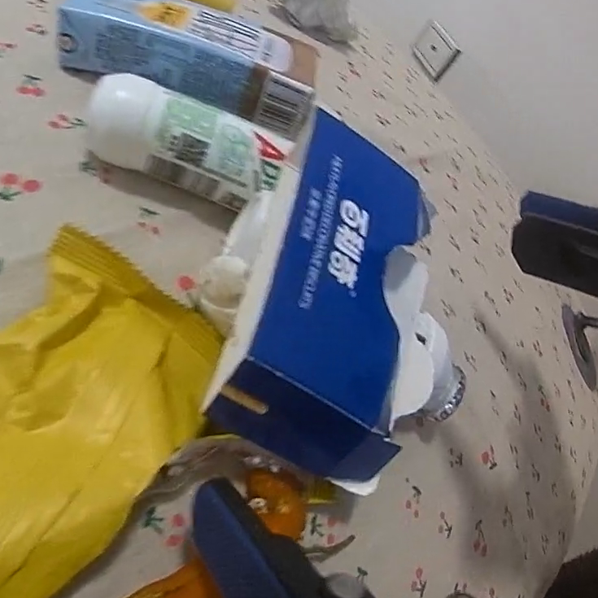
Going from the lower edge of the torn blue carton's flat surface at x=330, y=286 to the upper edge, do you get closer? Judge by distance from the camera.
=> nope
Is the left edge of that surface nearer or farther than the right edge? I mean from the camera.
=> nearer
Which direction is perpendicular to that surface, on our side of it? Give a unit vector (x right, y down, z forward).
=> [0.54, -0.24, -0.81]
